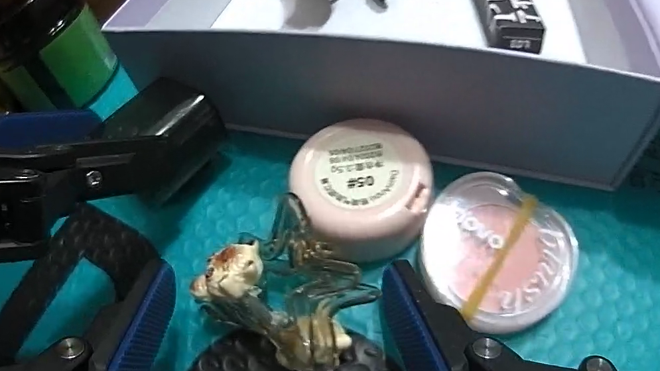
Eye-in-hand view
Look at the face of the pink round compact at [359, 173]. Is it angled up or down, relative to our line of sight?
Up
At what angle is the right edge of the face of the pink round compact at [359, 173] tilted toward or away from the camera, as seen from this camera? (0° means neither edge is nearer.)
6° toward the camera
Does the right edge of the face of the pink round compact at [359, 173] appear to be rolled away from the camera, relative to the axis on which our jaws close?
No
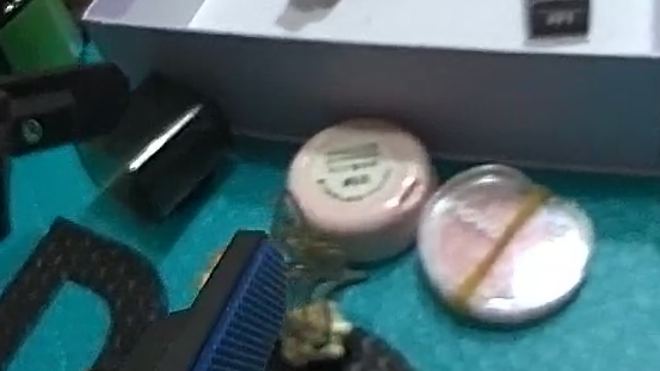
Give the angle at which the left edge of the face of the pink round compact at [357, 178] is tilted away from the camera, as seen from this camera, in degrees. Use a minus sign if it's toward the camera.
16
